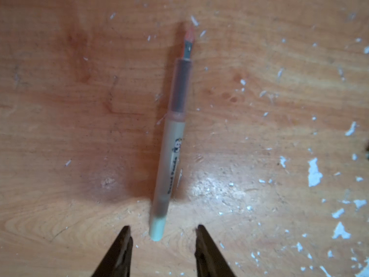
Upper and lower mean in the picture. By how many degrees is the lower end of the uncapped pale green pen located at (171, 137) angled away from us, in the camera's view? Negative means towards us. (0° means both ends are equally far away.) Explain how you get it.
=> Ends: lower (155, 241); upper (189, 29)
Axis, upper to lower (right, down, forward): (-0.18, 0.97, 0.16)
Result: 13
